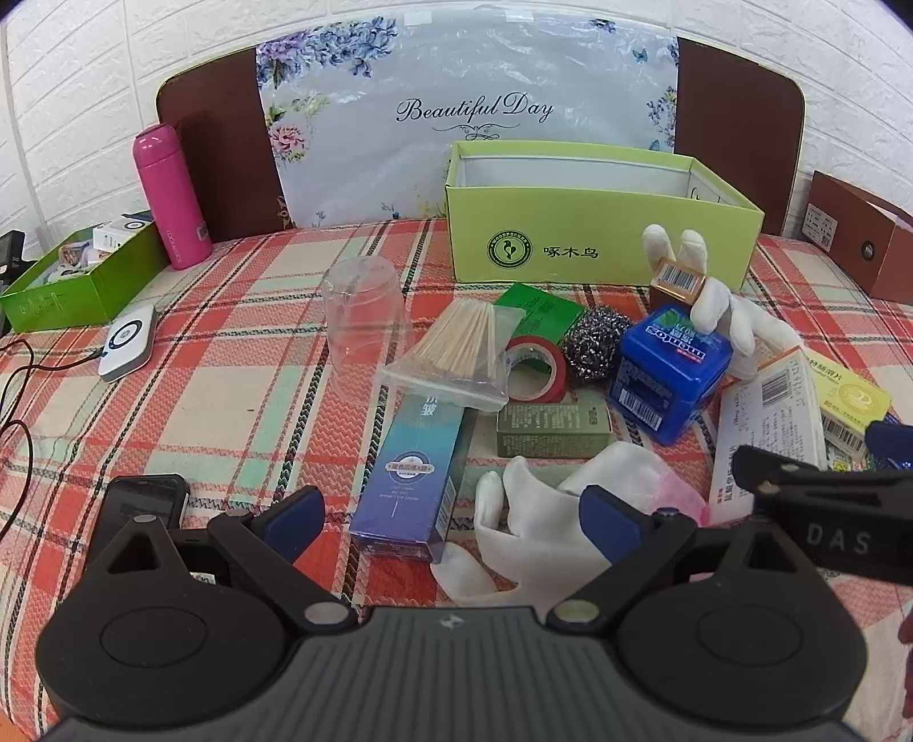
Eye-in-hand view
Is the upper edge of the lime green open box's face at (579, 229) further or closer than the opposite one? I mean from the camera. Closer
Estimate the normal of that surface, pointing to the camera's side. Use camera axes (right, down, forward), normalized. (-0.04, 0.71, -0.70)
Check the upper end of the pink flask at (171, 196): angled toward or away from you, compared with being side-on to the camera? Toward
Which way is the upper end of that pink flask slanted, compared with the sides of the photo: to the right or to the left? Left
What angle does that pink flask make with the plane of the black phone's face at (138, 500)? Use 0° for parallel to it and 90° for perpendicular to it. 89°
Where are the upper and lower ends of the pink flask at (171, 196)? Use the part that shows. (151, 127) and (195, 265)
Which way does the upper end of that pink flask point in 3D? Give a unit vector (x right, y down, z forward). (-0.04, -0.73, -0.68)
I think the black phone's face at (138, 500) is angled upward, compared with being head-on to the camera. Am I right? Yes
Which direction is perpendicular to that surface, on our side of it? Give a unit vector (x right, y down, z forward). (-0.03, -0.74, -0.68)
